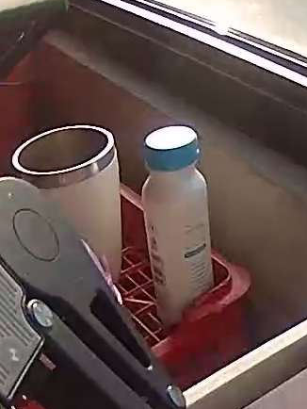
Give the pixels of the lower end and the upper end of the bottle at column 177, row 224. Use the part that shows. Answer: column 186, row 323 and column 173, row 125
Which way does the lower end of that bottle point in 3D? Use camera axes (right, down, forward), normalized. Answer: (0.10, 0.91, 0.40)
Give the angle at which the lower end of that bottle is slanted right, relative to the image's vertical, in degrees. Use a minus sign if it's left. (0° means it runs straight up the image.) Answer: 4
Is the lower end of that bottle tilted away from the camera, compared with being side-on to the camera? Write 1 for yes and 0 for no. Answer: 1
